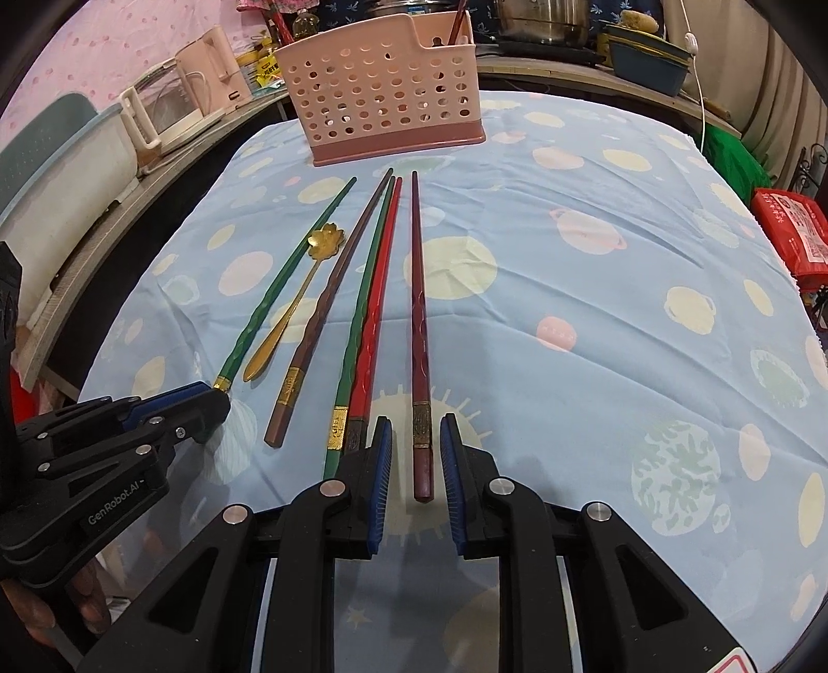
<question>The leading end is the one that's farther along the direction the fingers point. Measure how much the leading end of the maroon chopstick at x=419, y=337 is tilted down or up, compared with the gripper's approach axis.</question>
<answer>43 degrees up</answer>
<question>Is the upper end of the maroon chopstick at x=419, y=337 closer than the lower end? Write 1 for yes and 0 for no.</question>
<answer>0</answer>
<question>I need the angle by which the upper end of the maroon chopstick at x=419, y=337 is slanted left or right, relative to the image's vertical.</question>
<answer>2 degrees left</answer>
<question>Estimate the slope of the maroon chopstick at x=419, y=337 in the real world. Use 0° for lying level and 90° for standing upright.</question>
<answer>0 degrees</answer>
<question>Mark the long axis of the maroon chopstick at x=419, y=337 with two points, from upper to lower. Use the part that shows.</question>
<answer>x=414, y=171 and x=424, y=503</answer>
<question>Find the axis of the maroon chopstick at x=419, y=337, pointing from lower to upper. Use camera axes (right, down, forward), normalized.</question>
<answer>[-0.01, -0.82, 0.57]</answer>
